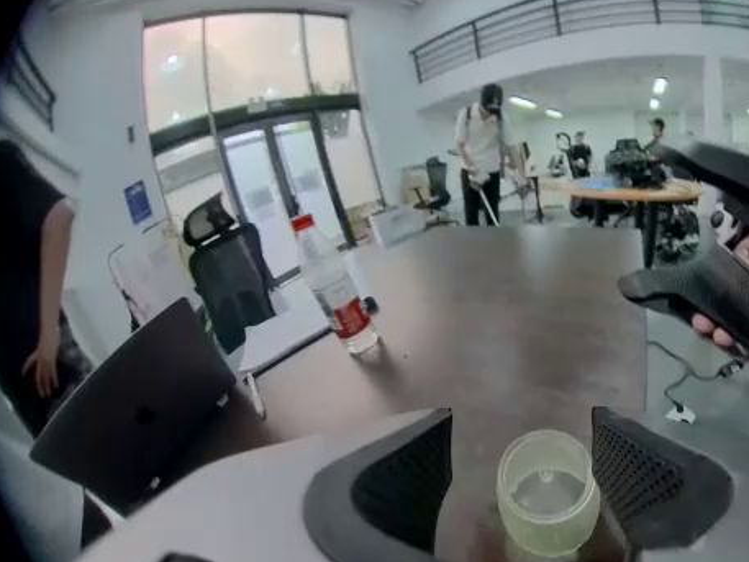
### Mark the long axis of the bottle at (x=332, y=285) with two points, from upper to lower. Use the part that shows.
(x=300, y=215) and (x=368, y=349)

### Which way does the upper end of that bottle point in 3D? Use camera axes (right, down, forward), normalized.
(-0.40, -0.88, -0.25)

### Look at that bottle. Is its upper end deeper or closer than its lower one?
closer

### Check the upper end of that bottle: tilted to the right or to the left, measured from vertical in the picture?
left

